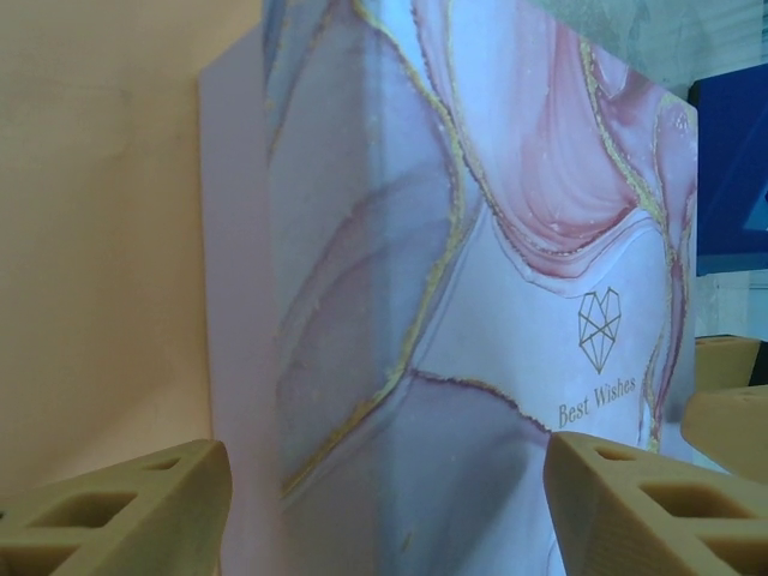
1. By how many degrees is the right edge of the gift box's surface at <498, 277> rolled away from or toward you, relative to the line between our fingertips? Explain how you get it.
Normal (right, down, forward): (0.67, 0.03, -0.75)
Line between the fingertips: (1.00, 0.01, 0.00)
Result: Away by 42°.
